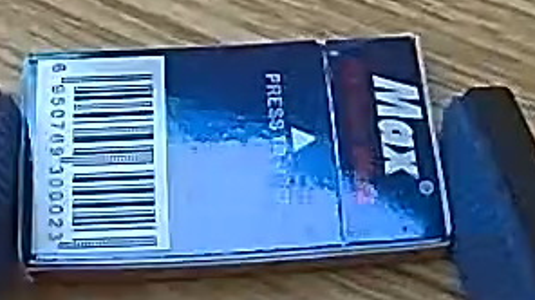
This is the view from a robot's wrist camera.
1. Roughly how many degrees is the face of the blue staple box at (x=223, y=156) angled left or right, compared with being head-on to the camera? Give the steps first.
Normal (right, down, forward): (0.04, -0.37, -0.93)
Result: 0 deg
